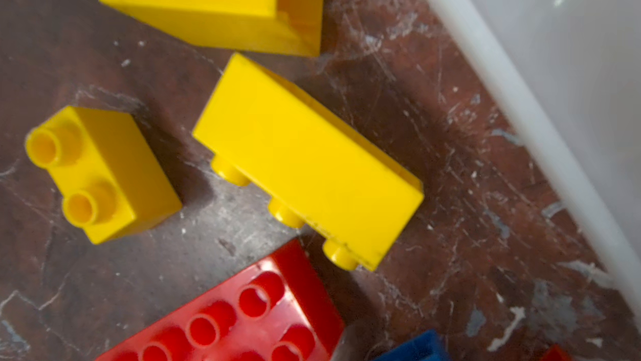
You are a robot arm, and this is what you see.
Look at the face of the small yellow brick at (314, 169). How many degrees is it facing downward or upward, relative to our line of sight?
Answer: 4 degrees down
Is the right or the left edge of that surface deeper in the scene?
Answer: left
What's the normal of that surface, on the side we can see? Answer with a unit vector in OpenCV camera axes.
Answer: [-0.29, 0.09, -0.95]
